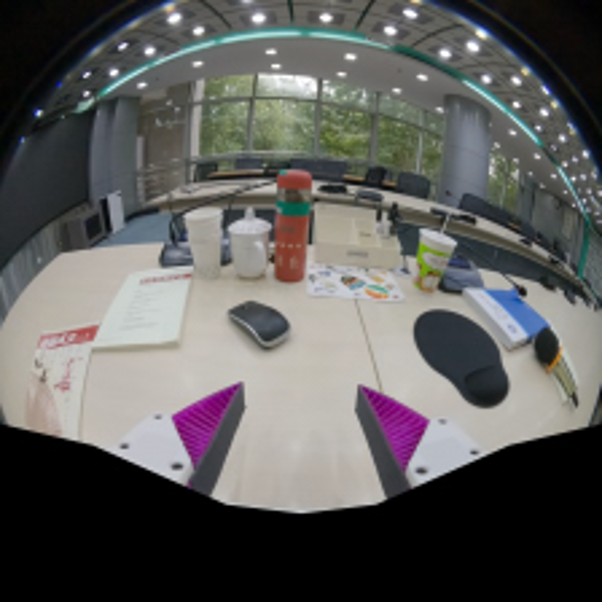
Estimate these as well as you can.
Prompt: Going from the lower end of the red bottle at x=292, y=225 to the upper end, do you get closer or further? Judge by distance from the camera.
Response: closer

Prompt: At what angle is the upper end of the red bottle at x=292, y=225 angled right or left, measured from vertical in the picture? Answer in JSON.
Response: {"direction": "right", "degrees": 3}

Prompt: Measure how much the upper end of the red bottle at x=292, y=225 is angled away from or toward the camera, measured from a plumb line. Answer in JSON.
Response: {"direction": "away", "degrees": 2}

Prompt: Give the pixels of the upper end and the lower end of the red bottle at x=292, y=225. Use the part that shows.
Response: x=295, y=170 and x=289, y=281

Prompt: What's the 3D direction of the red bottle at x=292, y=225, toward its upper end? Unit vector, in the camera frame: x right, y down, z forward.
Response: [0.07, -0.84, -0.54]

